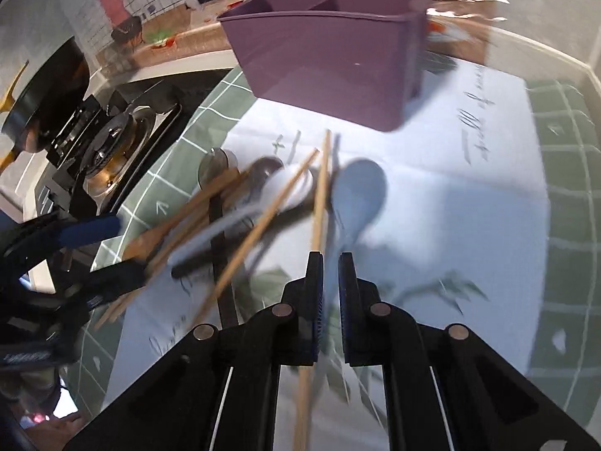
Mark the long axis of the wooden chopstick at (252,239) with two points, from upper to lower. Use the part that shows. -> (317,149) and (191,330)
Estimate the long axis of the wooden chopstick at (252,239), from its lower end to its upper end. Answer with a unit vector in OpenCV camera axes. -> (0.54, -0.81, 0.25)
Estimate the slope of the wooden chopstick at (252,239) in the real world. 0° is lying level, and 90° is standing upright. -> 2°.
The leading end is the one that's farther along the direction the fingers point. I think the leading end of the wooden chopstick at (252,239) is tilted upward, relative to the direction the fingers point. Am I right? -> Yes.
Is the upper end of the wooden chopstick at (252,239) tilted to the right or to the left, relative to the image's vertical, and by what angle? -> To the right by 35°.
